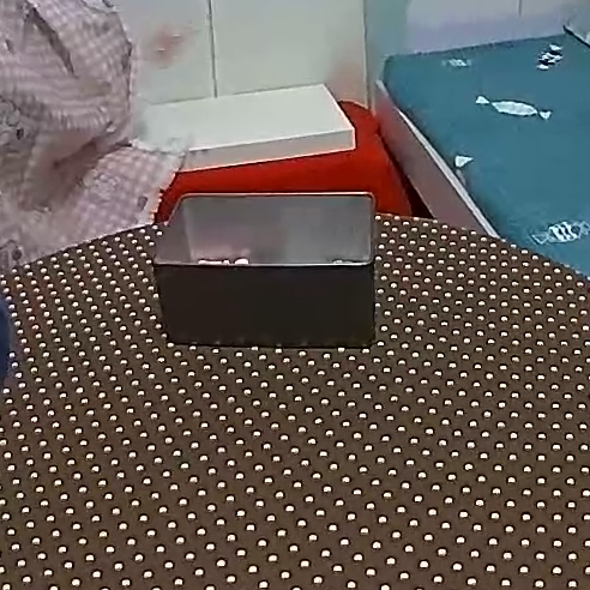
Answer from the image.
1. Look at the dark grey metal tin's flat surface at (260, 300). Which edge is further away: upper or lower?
the lower edge
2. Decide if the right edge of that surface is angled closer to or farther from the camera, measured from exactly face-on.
closer to the camera
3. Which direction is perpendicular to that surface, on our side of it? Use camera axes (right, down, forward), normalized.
[-0.08, 0.58, -0.81]
